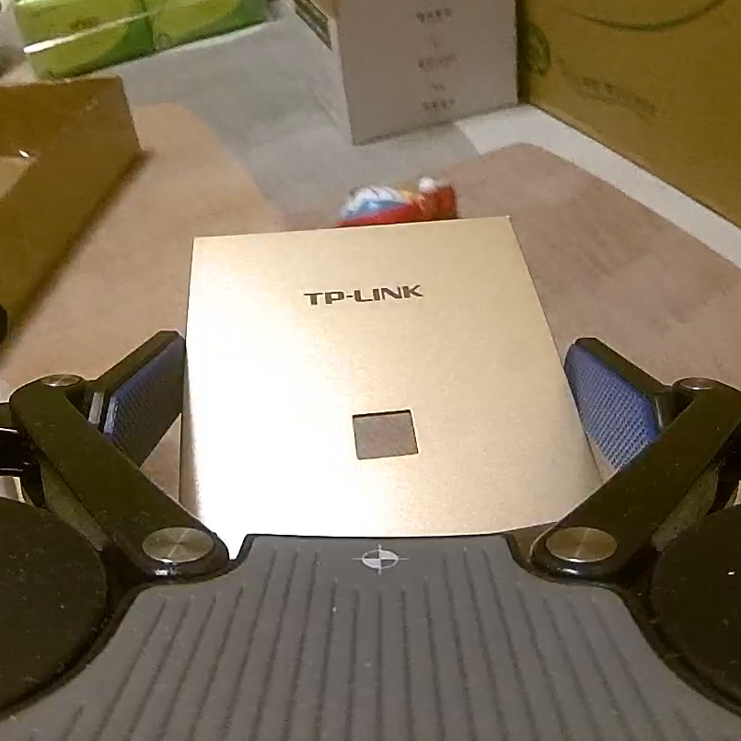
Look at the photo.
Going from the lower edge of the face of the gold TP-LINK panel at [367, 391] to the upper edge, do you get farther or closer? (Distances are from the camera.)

Farther

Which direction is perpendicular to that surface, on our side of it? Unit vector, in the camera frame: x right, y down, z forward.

(0.01, -0.56, -0.83)

